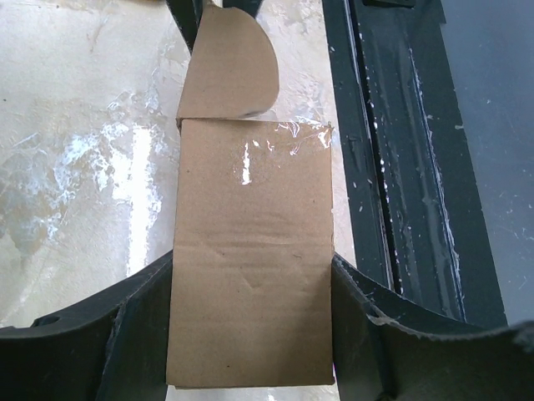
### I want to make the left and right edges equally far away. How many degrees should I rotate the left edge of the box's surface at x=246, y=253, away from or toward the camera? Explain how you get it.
Normal (right, down, forward): [0.07, -0.15, -0.99]
Result: Turn it 1° away from the camera

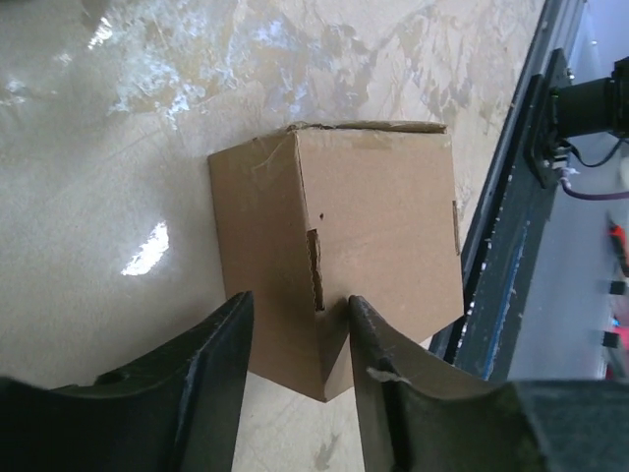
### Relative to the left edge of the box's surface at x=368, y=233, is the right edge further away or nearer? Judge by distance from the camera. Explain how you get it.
Normal (right, down, forward): [0.67, 0.01, -0.74]
Result: Further away

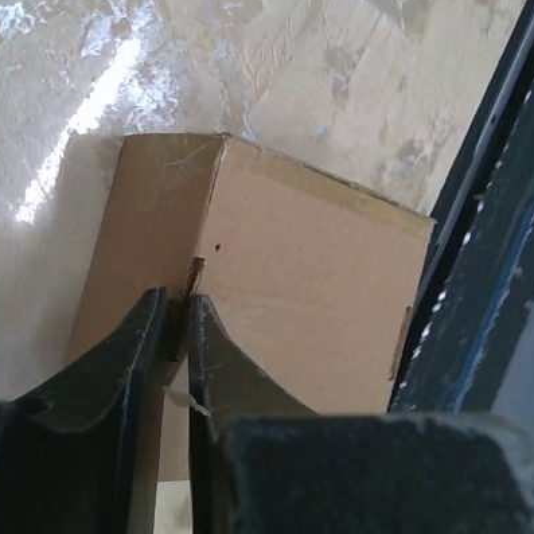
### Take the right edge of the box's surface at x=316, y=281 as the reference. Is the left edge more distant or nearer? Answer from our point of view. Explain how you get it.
Normal (right, down, forward): [0.60, 0.19, -0.77]
Result: Nearer

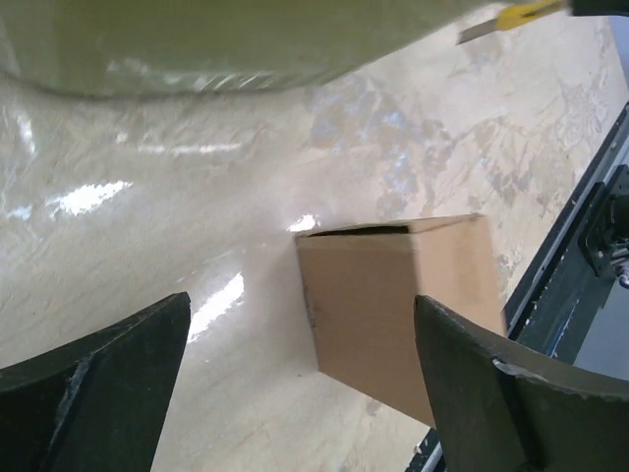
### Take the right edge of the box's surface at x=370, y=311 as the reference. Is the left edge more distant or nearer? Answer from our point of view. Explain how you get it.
Normal (right, down, forward): [-0.83, 0.20, -0.52]
Result: More distant

